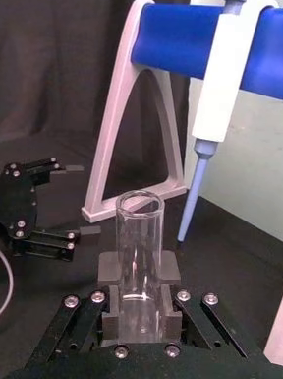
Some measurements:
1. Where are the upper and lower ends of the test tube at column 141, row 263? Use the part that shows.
column 141, row 190 and column 141, row 343
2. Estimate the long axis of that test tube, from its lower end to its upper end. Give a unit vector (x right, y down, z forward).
[0.01, -0.94, -0.34]
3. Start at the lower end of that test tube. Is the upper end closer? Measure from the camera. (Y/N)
Y
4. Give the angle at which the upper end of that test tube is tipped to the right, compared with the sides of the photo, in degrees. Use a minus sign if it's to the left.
0
